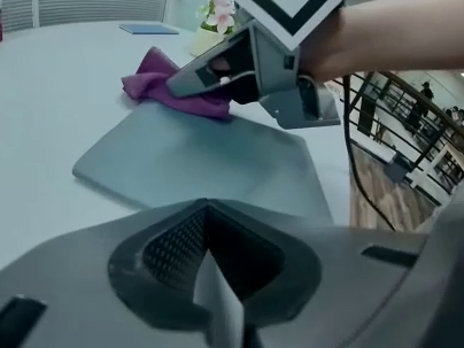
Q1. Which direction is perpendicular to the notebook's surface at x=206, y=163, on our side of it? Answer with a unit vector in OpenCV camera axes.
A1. [0.32, -0.58, -0.75]

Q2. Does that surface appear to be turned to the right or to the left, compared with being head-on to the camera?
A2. To the right

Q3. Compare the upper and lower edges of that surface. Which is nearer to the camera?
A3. The lower edge

